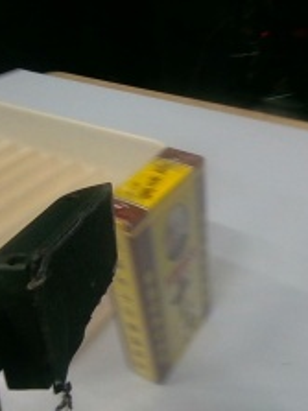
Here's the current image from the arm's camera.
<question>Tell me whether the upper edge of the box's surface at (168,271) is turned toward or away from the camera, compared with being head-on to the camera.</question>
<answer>toward</answer>
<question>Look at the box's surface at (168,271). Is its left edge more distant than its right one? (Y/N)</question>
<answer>N</answer>
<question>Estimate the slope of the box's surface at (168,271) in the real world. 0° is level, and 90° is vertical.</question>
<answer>88°</answer>
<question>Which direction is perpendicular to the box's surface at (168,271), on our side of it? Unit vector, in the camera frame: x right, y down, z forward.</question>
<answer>x=0.78, y=0.32, z=-0.54</answer>
